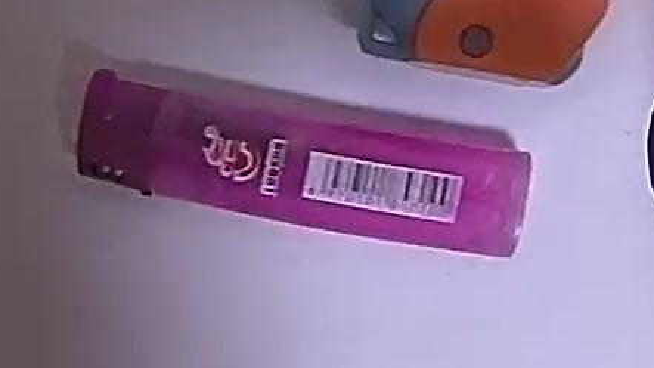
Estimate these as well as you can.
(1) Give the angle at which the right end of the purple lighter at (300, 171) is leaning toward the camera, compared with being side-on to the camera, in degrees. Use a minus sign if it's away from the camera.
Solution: 6
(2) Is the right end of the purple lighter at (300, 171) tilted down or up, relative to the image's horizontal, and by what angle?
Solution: 11° down
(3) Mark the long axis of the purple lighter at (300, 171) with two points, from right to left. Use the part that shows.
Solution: (524, 209) and (79, 119)
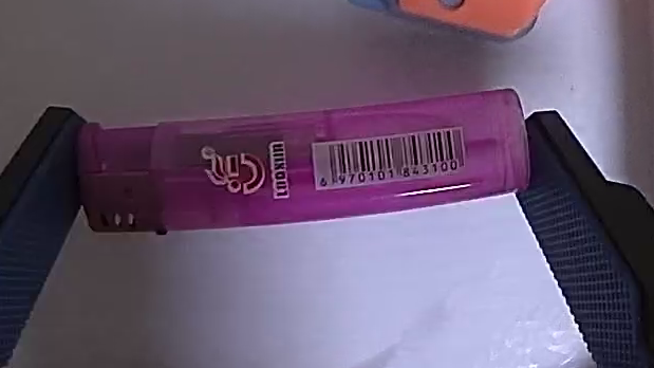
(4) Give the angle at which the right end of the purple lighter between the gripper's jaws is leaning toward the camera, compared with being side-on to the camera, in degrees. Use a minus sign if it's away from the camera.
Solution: -1
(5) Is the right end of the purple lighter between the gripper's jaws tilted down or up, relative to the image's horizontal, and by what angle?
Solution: 7° up
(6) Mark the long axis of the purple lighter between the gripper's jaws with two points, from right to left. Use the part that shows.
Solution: (526, 133) and (78, 184)
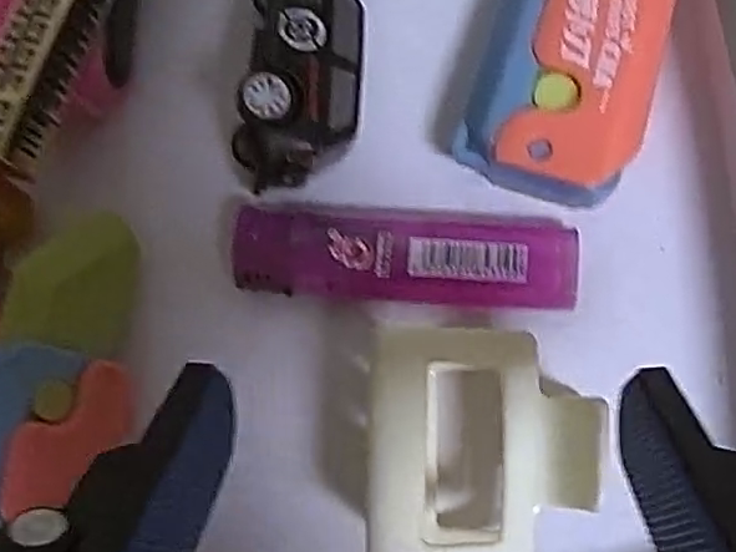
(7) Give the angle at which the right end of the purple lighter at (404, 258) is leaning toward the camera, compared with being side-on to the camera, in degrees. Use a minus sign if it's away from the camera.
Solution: 7
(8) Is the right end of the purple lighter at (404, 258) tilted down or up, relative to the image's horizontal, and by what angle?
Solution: 4° down
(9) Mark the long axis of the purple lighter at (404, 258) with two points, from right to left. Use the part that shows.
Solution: (579, 268) and (230, 245)
